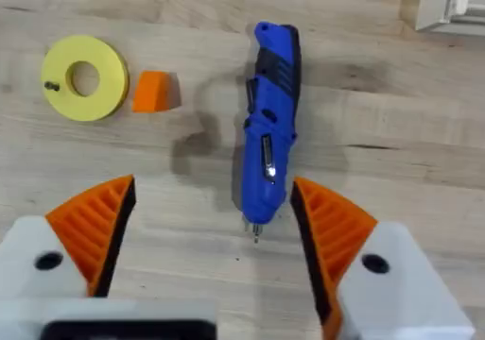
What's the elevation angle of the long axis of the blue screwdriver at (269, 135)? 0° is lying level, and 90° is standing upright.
2 degrees
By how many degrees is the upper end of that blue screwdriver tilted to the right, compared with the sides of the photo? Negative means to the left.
6
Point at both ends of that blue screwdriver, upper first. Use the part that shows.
(281, 22) and (258, 242)
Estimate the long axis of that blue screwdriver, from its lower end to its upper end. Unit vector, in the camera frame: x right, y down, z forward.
[0.10, -0.99, -0.14]
